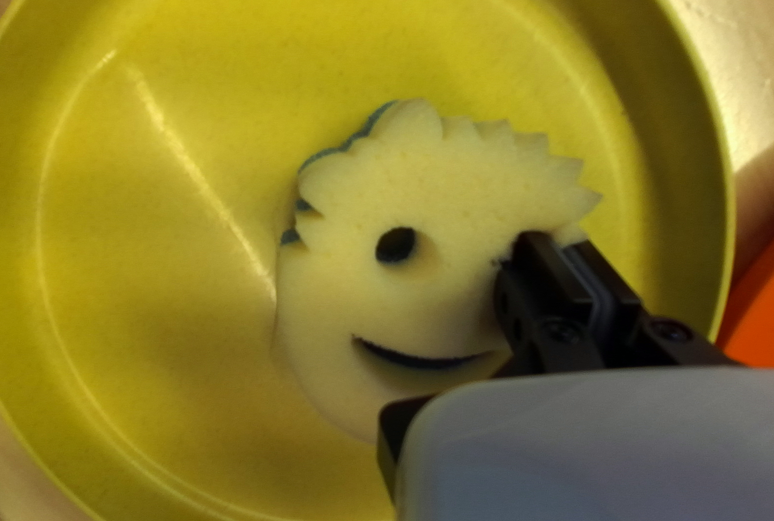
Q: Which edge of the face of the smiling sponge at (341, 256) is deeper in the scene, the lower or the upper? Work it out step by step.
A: Normal (right, down, forward): (0.03, 0.32, -0.95)
Result: lower
